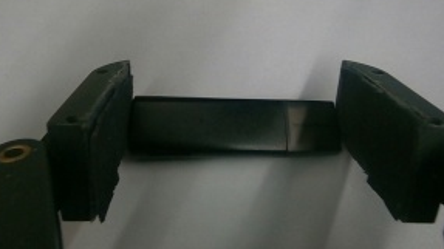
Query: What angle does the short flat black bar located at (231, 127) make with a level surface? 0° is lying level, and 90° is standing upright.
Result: 2°
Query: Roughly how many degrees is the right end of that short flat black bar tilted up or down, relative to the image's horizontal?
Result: down by 2°
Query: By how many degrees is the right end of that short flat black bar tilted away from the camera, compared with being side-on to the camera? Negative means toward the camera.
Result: 6
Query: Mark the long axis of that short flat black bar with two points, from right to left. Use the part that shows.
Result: (339, 130) and (129, 124)
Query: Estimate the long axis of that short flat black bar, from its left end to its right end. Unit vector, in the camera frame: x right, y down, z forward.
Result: x=1.00, y=0.03, z=0.06
